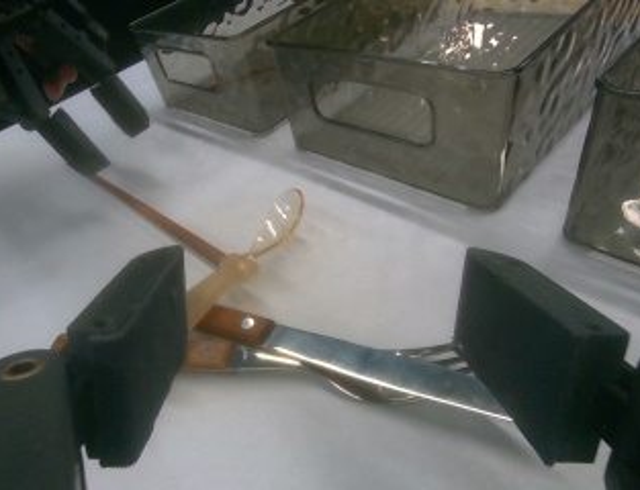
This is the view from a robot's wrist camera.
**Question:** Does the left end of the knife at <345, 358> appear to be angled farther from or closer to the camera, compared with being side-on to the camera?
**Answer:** Farther.

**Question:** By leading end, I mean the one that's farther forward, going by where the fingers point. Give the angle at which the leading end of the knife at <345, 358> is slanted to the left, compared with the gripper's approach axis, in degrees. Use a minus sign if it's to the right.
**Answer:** 64

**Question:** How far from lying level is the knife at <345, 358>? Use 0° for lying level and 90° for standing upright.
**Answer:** 3°.

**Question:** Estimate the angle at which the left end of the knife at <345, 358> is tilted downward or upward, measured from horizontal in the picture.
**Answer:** Up by 16°.

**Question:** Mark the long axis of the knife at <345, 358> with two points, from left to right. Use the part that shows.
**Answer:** <198, 316> and <512, 405>

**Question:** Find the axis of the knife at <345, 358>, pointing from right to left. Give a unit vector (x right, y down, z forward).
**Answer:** x=-0.93, y=-0.17, z=0.33

